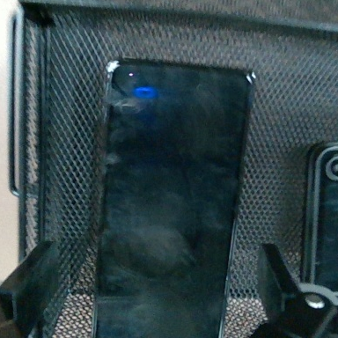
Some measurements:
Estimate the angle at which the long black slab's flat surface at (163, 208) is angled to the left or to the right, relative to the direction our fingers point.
to the right by 4 degrees
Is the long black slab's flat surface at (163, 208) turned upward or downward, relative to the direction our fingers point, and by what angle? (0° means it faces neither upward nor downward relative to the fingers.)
downward by 2 degrees
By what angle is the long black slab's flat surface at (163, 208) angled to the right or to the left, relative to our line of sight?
to the right by 1 degree
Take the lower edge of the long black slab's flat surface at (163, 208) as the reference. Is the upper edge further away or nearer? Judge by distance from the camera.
nearer
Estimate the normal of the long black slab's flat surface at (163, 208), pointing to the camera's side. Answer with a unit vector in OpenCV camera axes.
(0.03, 0.26, -0.96)
